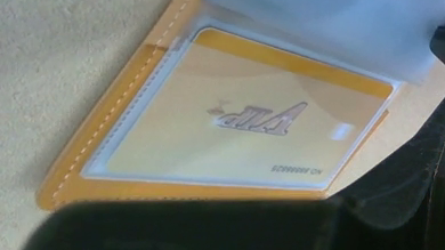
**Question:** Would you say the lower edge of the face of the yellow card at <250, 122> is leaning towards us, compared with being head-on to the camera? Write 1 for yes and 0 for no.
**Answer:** 0

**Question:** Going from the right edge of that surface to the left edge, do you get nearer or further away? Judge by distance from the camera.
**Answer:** Nearer

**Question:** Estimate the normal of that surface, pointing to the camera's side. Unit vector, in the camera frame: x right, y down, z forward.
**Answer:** x=0.26, y=0.68, z=-0.69

